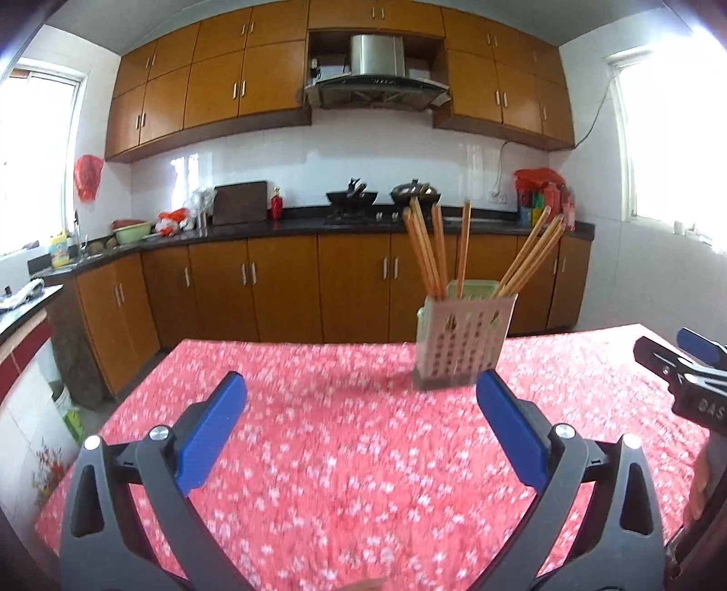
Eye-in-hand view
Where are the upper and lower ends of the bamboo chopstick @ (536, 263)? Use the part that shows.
(564, 225) and (505, 299)
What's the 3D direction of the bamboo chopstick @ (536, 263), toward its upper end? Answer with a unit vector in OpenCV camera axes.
x=0.40, y=-0.70, z=-0.59
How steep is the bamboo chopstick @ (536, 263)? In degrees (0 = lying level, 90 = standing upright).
59°
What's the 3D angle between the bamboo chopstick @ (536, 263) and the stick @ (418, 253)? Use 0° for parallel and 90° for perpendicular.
44°
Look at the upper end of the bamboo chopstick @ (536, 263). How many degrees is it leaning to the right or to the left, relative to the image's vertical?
38° to the right
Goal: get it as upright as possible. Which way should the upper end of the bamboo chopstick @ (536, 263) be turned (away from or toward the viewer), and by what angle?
turn it 2° away from the viewer
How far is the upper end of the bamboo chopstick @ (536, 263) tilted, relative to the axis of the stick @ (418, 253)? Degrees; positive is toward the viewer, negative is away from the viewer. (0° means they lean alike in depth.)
-29
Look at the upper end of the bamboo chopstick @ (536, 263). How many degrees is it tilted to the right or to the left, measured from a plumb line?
31° to the right
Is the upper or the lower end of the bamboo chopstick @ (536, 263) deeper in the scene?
the lower end
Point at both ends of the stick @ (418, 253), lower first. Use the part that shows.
(431, 297) and (405, 209)
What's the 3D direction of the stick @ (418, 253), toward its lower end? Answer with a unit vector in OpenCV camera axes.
x=0.35, y=0.70, z=0.62
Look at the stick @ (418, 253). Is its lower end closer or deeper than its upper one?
deeper
